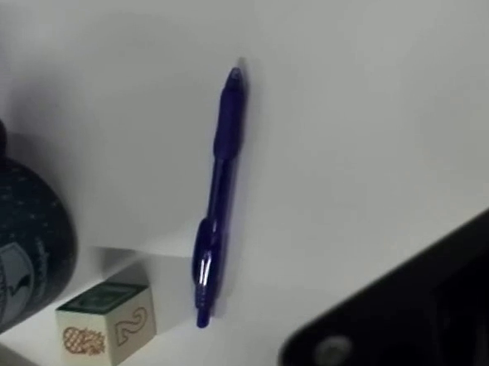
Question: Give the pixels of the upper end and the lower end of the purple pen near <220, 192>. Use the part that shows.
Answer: <238, 67> and <199, 327>

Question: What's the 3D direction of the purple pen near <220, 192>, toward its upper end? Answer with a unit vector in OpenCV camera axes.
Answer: x=0.10, y=-0.90, z=-0.43

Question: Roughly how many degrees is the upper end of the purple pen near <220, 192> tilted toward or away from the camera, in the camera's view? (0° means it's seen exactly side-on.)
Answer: Toward the camera by 27 degrees.

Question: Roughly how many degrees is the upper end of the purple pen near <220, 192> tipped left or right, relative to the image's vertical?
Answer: Right by 9 degrees.

